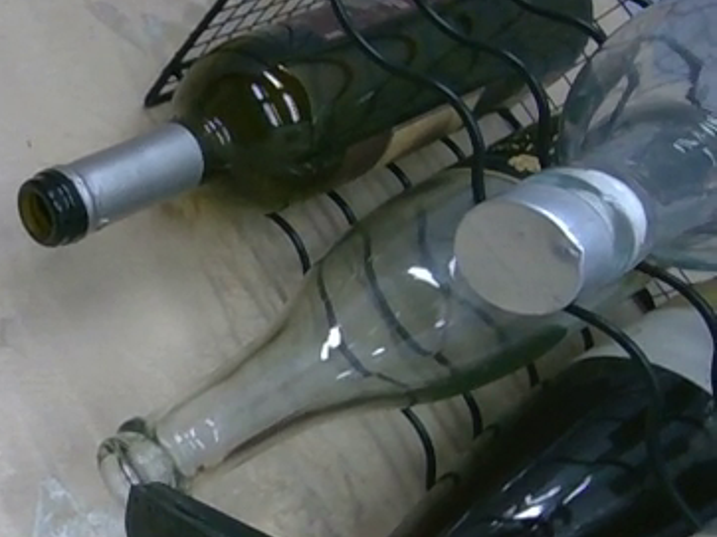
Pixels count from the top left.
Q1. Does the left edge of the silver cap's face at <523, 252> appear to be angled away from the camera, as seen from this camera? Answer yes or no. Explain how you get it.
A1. Normal (right, down, forward): x=-0.60, y=0.33, z=-0.73
Result: Yes

